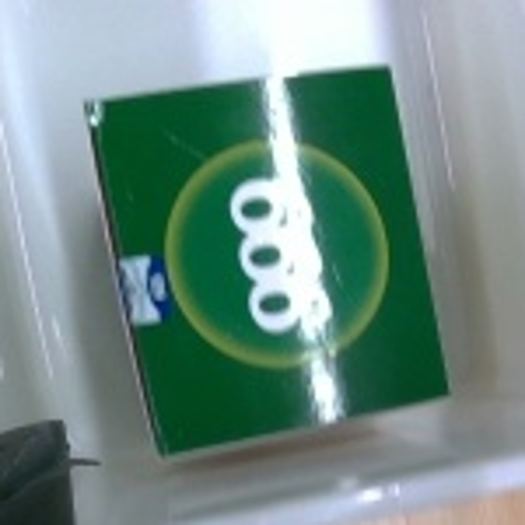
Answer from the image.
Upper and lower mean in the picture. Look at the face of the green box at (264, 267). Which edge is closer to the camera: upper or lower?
The lower edge.
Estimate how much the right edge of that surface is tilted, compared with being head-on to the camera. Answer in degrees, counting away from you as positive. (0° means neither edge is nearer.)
6
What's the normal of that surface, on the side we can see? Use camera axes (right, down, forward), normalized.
[0.09, -0.18, -0.98]
